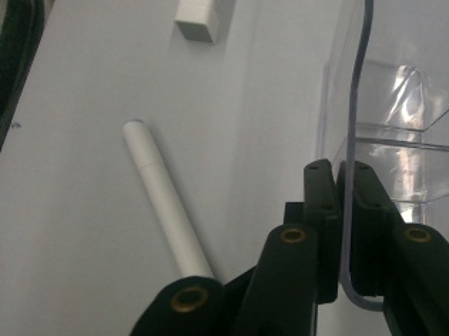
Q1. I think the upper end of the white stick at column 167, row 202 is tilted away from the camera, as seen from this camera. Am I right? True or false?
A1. true

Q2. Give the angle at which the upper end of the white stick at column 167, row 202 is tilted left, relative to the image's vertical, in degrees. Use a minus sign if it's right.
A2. 23

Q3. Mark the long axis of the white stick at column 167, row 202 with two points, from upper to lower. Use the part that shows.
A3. column 133, row 120 and column 201, row 283

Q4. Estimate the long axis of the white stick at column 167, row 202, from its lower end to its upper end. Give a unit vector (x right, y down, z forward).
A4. x=-0.40, y=-0.81, z=0.42

